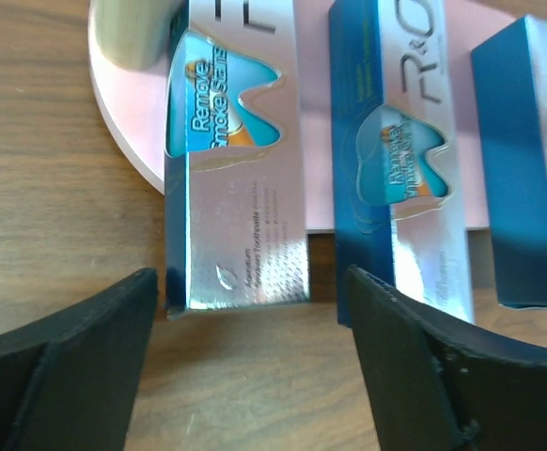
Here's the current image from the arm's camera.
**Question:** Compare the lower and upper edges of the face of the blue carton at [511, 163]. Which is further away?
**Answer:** The upper edge

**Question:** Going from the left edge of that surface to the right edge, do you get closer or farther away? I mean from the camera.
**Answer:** Closer

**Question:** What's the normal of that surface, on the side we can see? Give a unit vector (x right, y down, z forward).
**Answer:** x=-0.92, y=-0.09, z=-0.39

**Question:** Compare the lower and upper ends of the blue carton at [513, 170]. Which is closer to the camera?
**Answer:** The lower end

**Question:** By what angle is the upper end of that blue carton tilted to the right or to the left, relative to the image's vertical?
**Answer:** To the left by 3 degrees

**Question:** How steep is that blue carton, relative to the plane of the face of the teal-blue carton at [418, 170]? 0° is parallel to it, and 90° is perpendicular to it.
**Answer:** 4 degrees

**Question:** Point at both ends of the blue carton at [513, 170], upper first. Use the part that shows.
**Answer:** [504, 23] and [521, 308]

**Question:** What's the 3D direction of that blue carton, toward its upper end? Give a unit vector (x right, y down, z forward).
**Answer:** x=0.03, y=-0.99, z=0.15

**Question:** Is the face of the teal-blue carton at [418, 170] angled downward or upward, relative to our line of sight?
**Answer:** Upward

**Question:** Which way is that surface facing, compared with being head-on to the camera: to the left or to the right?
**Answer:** To the right

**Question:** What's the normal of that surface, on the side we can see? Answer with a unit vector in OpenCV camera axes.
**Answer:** x=0.39, y=-0.19, z=-0.90

